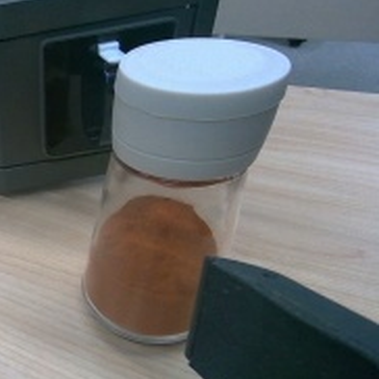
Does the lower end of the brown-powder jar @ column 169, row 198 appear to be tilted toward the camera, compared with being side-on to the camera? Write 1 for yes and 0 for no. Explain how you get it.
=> Ends: lower column 126, row 337; upper column 218, row 39
Axis, upper to lower (right, down, forward): (-0.23, 0.83, 0.50)
Result: 0
